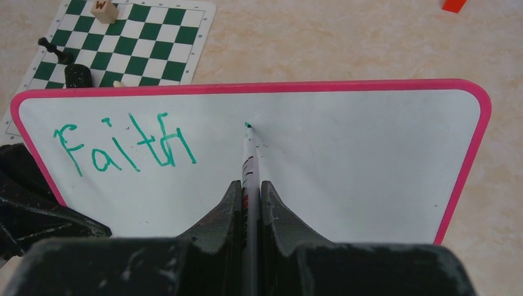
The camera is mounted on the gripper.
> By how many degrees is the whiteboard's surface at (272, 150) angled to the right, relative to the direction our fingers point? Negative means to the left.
-8
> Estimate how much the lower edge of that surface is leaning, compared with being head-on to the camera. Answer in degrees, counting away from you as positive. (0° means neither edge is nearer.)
31
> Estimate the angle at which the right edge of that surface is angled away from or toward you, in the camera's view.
Toward me by 6 deg.
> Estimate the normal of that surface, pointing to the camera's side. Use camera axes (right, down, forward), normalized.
(-0.12, 0.51, -0.85)
